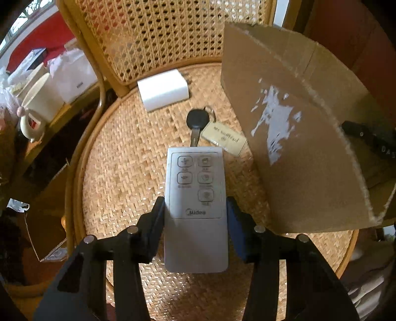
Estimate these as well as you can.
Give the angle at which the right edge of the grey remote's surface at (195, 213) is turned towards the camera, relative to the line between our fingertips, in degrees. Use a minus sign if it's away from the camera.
0
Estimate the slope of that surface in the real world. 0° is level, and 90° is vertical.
5 deg.
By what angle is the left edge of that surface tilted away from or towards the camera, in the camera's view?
Towards by 1 deg.
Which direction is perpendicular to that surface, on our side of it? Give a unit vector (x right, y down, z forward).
(0.03, -0.40, -0.92)
